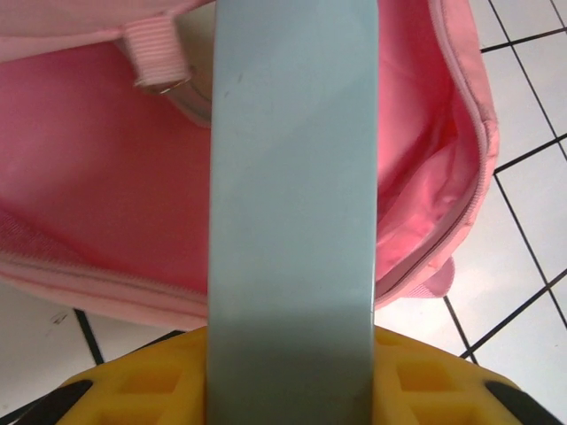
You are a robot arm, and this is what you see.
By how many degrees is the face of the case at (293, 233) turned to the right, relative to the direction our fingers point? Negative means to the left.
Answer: 1
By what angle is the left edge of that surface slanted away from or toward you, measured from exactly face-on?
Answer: 2 deg toward
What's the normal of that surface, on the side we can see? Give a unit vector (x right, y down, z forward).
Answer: (0.01, -0.03, -1.00)
